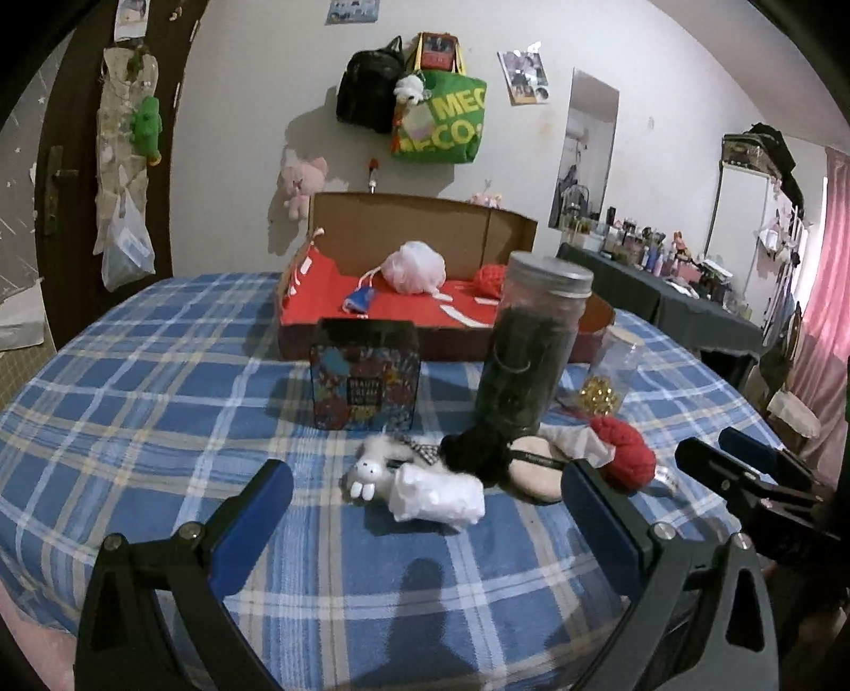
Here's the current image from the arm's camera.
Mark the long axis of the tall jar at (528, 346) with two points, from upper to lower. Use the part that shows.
(553, 257) and (498, 433)
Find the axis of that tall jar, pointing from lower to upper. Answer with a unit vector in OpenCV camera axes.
(0.14, -0.88, -0.45)
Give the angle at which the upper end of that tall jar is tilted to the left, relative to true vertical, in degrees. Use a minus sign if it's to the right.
0
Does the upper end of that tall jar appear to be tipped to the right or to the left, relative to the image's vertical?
right
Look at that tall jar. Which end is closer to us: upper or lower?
upper
